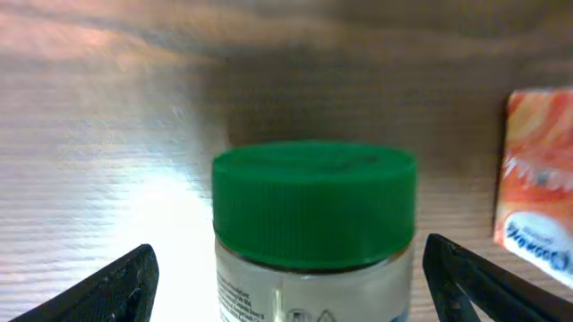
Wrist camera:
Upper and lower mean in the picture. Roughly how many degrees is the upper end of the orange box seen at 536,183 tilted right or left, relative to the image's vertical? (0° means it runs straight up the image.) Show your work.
Ends: upper 536,89; lower 536,279
Result: 0 deg
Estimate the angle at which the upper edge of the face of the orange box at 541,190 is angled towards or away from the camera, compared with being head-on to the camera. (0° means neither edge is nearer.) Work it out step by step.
Normal (right, down, forward): x=-1.00, y=0.04, z=-0.06
Result: 6 deg towards the camera
